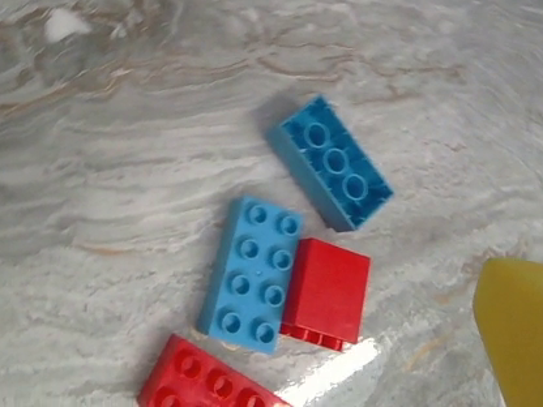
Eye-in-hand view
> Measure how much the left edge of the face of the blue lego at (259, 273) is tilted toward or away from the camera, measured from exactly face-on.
toward by 21°
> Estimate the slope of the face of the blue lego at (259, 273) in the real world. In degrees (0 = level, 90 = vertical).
1°
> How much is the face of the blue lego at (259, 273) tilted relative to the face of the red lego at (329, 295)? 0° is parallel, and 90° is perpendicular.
1°
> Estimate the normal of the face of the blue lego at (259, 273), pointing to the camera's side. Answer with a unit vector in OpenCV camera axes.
x=0.38, y=-0.12, z=-0.92
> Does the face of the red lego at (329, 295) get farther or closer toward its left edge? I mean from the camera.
closer
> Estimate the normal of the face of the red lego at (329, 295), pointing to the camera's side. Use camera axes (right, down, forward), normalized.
x=0.39, y=-0.11, z=-0.92
